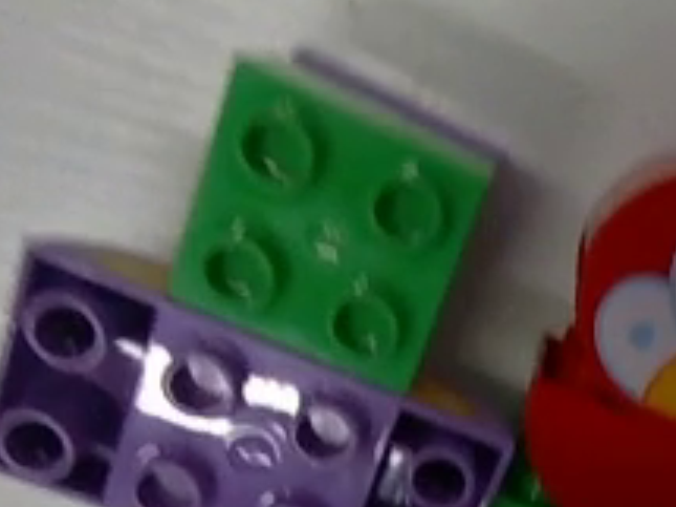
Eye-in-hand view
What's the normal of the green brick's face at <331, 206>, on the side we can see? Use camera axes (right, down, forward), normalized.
x=-0.13, y=0.11, z=-0.99
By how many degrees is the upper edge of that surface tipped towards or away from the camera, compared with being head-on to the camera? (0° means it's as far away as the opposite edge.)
Towards the camera by 5°.
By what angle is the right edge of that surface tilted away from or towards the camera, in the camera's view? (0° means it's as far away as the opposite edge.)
Towards the camera by 7°.
